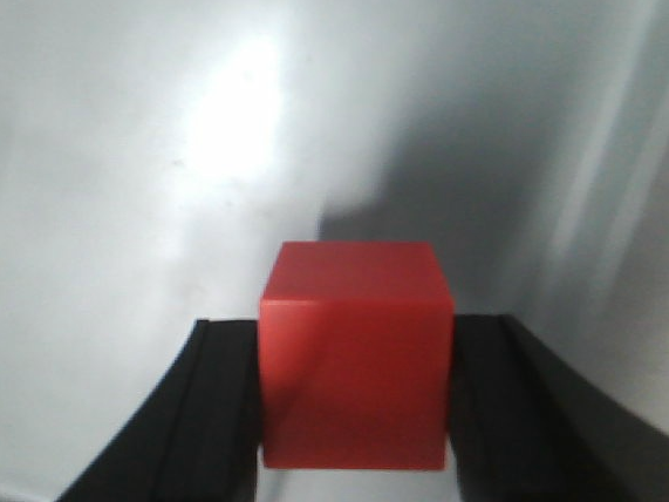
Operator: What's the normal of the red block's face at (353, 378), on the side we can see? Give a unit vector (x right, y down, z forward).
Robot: (-0.01, 0.30, -0.95)
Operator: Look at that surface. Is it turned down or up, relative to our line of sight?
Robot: down
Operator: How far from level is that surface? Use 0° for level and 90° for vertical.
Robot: 2°
